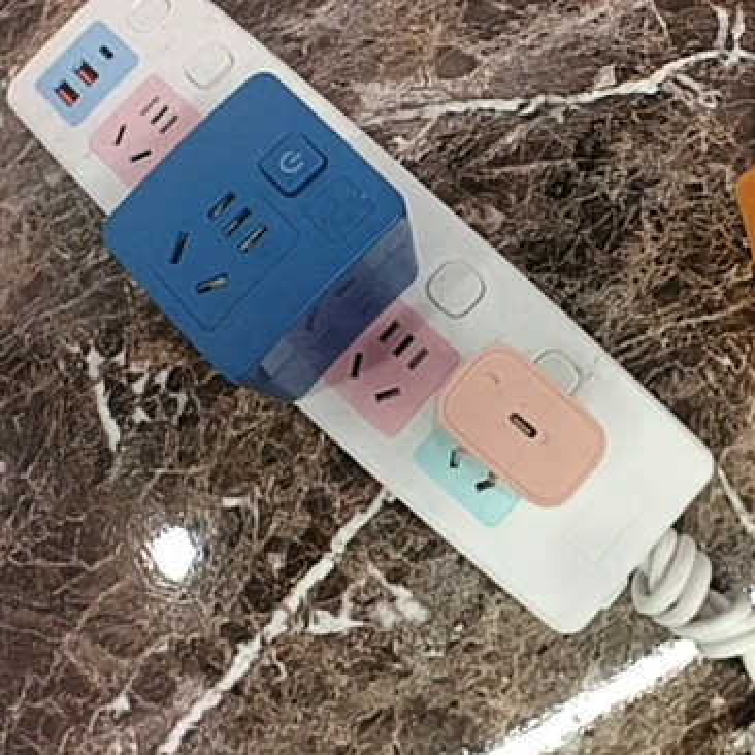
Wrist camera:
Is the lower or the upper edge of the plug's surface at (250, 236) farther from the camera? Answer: upper
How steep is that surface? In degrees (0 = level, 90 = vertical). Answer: 1 degree
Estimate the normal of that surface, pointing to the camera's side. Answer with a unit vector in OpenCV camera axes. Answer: [-0.12, -0.11, -0.99]
